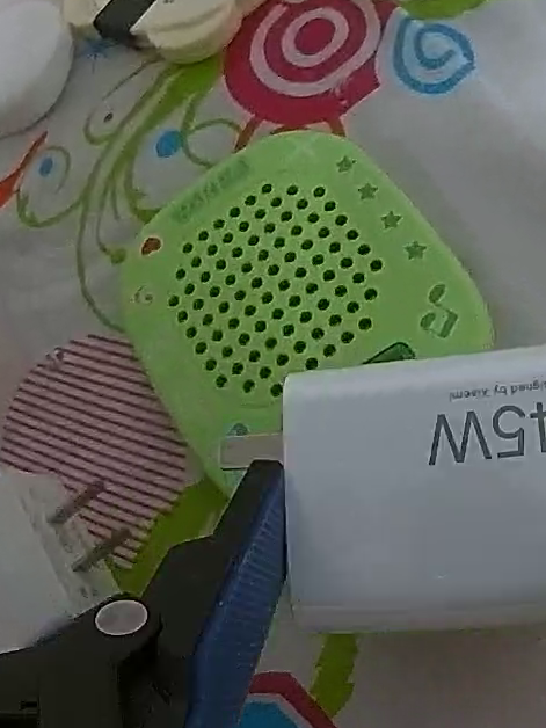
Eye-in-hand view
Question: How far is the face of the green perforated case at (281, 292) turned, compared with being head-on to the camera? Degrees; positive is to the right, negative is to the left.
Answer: -20

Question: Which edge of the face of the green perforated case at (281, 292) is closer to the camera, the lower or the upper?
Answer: lower

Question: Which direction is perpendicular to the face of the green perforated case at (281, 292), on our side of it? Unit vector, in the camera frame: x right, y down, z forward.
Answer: (-0.33, -0.23, -0.92)

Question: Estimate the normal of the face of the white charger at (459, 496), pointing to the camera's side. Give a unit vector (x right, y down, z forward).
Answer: (-0.34, -0.27, -0.90)

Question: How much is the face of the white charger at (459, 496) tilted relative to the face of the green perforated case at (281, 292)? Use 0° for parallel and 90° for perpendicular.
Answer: 2°

